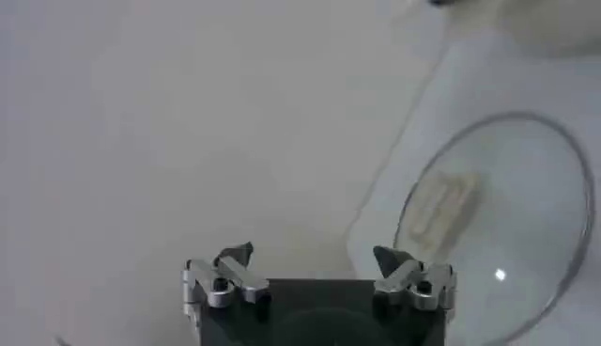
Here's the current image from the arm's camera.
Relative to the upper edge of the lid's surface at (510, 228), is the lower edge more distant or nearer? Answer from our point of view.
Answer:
Nearer
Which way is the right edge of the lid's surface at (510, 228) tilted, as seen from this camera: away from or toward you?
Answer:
Toward
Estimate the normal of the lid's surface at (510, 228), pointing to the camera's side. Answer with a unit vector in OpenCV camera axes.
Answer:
(-0.94, -0.30, -0.16)
